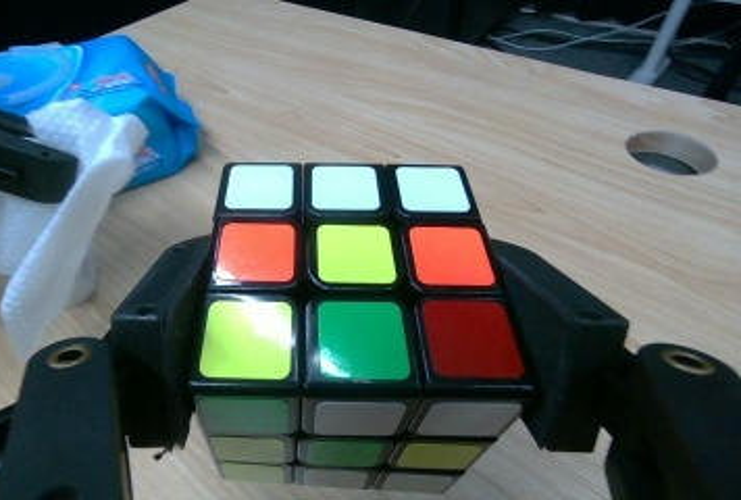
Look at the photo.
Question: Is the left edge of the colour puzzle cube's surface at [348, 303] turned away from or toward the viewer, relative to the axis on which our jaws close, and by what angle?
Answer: 1° toward

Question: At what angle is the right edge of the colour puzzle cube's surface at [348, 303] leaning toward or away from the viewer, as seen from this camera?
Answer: 8° away

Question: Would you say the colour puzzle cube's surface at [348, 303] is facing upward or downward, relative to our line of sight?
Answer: up

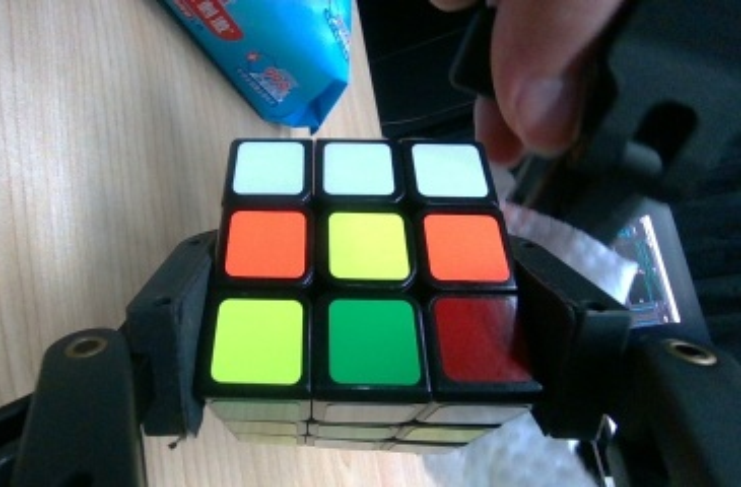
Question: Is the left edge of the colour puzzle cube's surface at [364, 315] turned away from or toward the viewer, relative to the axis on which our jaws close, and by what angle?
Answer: 2° away

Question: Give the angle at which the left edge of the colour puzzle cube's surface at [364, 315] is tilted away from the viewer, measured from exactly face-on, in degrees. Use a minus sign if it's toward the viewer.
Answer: -5

